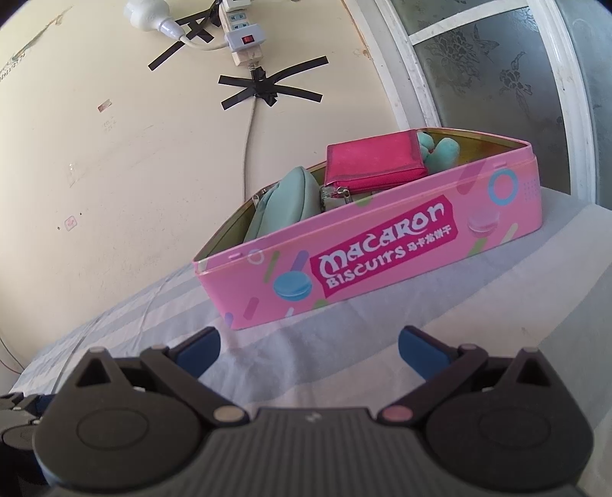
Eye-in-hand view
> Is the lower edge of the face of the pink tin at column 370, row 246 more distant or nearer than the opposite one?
More distant
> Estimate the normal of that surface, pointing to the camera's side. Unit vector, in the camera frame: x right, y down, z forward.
(-0.06, 0.43, -0.90)
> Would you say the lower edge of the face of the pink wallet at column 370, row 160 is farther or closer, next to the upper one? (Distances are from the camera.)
Closer
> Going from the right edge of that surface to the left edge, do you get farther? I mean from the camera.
Yes
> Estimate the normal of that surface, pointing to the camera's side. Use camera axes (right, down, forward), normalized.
(-0.40, -0.46, -0.79)
